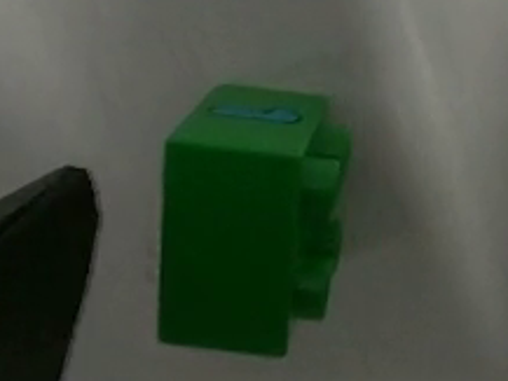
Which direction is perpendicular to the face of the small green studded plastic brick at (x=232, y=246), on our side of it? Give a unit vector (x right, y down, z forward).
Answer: x=-0.18, y=0.34, z=-0.92
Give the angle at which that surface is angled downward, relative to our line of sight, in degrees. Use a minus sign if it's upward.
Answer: 24
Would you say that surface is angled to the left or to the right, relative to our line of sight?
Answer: Left
